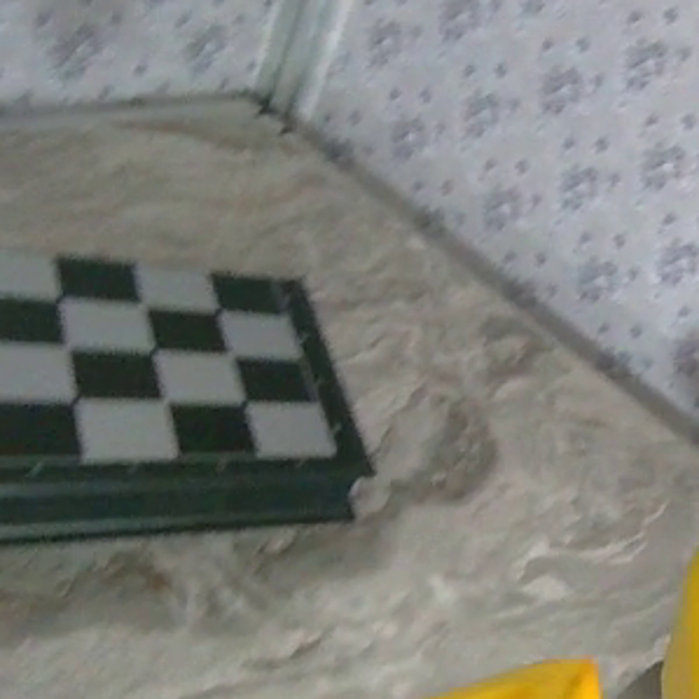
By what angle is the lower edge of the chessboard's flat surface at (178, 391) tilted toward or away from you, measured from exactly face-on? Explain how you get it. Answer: Normal (right, down, forward): (0.30, -0.73, -0.61)
Result: 46 degrees toward
